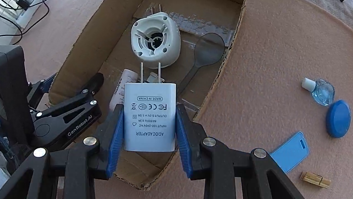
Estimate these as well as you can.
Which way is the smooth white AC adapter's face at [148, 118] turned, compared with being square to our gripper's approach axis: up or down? Up
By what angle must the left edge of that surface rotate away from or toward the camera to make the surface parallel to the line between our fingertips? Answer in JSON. {"turn": "toward", "degrees": 2}
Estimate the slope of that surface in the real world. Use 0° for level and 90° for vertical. 19°
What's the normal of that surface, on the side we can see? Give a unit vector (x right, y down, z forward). x=0.13, y=-0.04, z=-0.99
